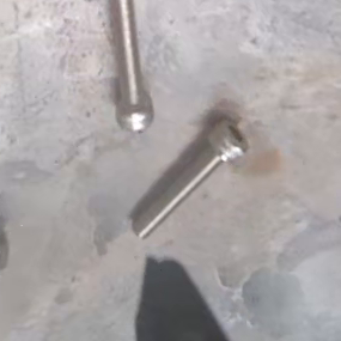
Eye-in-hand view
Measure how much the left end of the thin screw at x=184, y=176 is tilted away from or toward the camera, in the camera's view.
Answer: away by 24°
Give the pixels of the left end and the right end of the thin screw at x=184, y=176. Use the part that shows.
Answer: x=132, y=228 and x=236, y=125
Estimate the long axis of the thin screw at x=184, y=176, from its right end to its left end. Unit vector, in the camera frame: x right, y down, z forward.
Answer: x=-0.68, y=0.60, z=0.42
